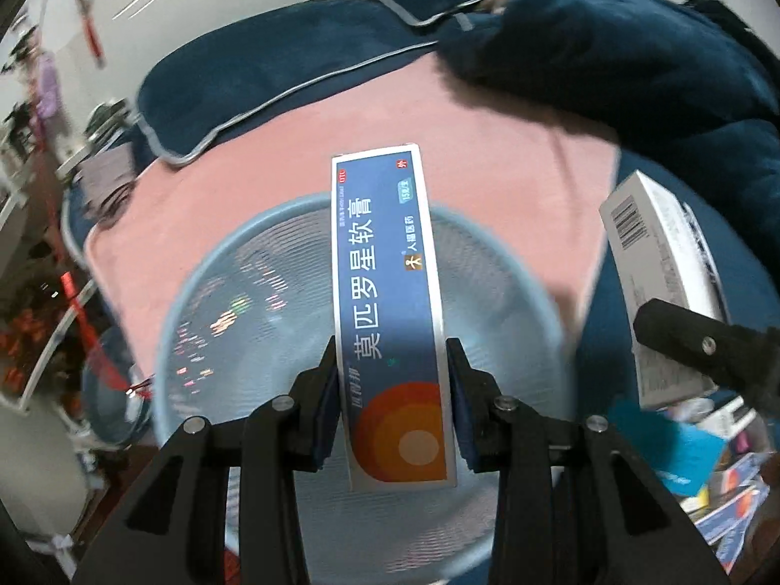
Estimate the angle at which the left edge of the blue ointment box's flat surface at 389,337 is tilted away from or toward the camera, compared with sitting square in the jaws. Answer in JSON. {"direction": "away", "degrees": 6}
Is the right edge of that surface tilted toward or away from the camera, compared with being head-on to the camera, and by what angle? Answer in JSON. {"direction": "toward", "degrees": 7}
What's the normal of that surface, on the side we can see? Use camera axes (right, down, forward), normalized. [-0.11, -0.21, -0.97]
